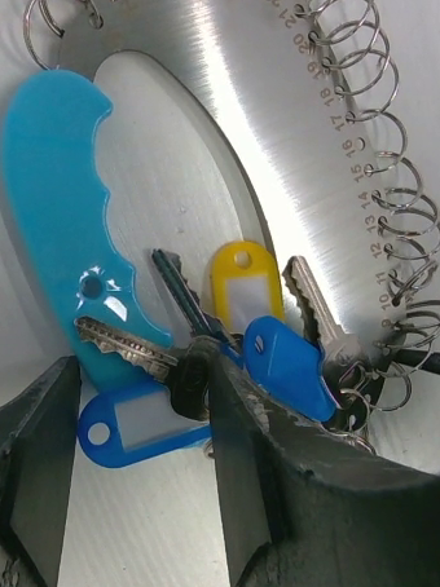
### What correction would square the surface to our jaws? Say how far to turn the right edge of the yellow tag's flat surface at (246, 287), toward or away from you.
turn it 15 deg toward me

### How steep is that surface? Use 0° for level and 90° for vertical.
7 deg

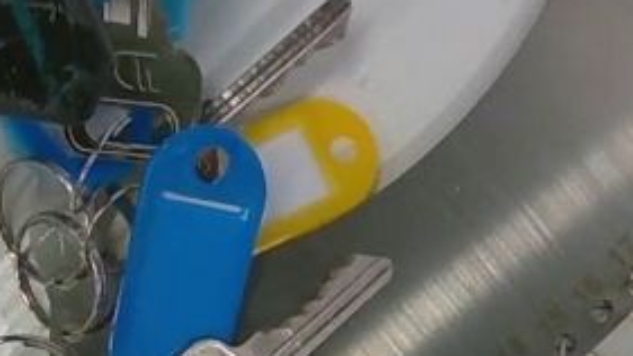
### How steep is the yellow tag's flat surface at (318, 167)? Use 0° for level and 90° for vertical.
6 deg

